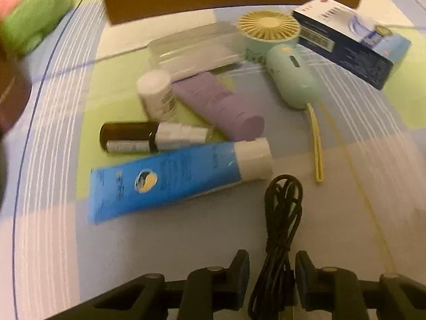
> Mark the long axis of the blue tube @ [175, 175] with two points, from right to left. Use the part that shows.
[270, 152] and [83, 201]
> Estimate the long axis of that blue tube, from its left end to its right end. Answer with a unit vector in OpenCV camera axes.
(0.95, -0.23, -0.21)
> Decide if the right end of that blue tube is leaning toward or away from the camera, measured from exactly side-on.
Toward the camera
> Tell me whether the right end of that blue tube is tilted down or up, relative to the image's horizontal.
Up
